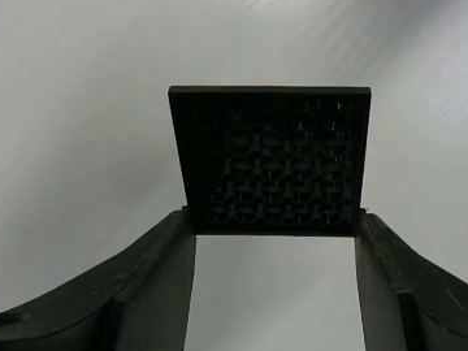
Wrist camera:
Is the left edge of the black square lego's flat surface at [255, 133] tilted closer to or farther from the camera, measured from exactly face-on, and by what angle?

farther by 7 deg

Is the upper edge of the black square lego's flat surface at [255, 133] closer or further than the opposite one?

closer

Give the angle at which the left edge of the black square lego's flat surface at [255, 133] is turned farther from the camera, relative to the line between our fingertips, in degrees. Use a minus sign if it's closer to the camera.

2

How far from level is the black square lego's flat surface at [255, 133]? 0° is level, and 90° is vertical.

24 deg

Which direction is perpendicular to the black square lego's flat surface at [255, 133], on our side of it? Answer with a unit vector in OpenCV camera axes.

(-0.13, 0.63, -0.77)

